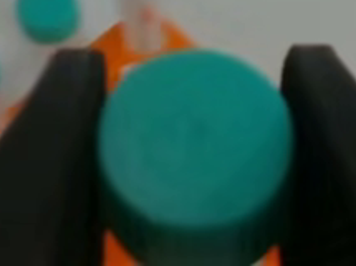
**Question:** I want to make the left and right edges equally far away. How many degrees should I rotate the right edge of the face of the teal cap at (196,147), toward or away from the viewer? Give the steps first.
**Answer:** Normal (right, down, forward): [-0.01, -0.54, -0.84]
Result: 0°.

